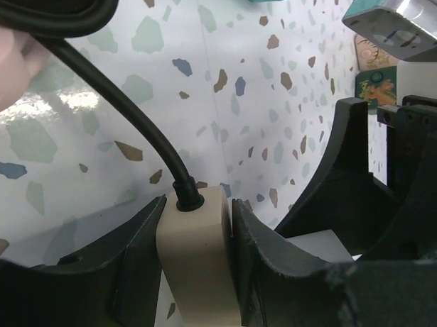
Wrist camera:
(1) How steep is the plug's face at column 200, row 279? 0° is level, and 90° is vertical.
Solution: 47 degrees.
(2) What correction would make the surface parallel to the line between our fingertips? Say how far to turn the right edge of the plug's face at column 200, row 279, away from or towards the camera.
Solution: 0 degrees.
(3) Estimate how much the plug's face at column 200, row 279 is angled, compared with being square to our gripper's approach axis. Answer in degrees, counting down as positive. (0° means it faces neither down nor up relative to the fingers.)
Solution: -31
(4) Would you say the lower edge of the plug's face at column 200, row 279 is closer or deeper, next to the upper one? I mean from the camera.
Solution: Deeper.
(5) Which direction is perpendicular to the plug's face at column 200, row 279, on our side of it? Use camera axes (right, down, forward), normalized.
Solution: (0.02, 0.31, -0.95)
